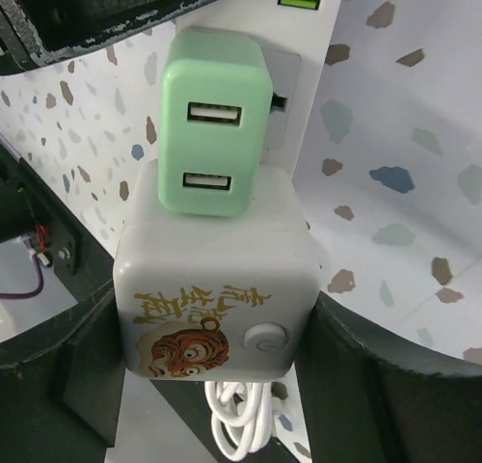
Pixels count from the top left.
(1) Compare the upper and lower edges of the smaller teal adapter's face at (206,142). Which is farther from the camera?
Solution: the lower edge
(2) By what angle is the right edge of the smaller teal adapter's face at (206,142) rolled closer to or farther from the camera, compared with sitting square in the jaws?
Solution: closer to the camera by 1°
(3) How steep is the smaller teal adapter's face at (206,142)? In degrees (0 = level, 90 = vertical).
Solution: 40°
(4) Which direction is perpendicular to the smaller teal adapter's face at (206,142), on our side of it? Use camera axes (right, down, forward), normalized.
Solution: (0.04, 0.55, -0.84)
